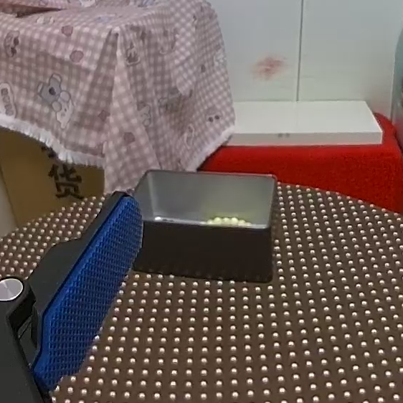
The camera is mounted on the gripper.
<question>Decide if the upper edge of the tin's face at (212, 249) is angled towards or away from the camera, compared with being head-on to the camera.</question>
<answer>towards the camera</answer>
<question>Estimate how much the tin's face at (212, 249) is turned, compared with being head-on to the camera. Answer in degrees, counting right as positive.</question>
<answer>-13</answer>
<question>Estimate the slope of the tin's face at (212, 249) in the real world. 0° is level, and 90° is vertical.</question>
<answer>90 degrees</answer>
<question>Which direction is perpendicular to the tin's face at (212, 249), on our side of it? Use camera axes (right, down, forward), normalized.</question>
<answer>x=-0.20, y=0.56, z=-0.81</answer>
